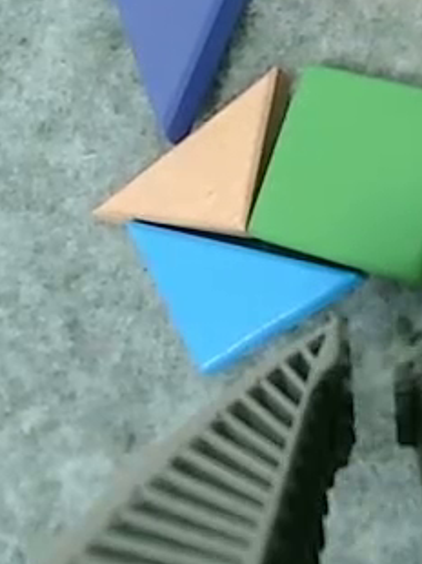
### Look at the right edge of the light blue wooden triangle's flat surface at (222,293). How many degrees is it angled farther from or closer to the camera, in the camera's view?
closer by 29 degrees

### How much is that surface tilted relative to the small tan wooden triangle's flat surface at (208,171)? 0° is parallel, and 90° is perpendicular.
4 degrees

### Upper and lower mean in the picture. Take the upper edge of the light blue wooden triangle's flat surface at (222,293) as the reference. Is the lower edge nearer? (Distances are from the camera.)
yes

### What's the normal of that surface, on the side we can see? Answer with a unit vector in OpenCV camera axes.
(-0.49, -0.18, -0.85)

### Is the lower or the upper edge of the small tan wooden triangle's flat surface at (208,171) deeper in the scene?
upper

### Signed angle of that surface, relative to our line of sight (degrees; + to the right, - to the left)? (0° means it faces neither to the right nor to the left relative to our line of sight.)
-34

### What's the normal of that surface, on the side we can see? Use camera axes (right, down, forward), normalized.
(-0.53, -0.21, -0.82)

